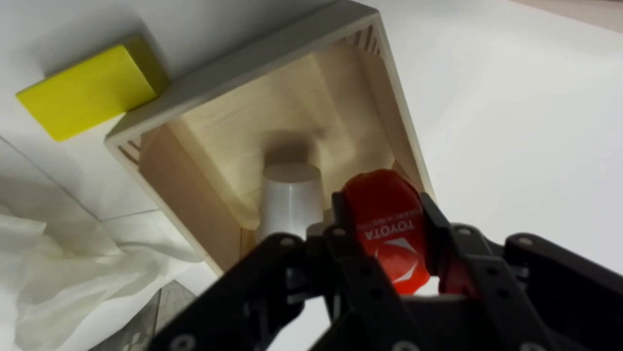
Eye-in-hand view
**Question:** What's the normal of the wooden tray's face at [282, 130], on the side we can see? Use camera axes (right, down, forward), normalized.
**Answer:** (0.17, 0.45, -0.88)

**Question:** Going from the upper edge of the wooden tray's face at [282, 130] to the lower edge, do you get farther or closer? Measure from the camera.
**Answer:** farther

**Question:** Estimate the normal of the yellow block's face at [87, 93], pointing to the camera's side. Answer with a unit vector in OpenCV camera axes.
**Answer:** (0.16, 0.47, -0.87)

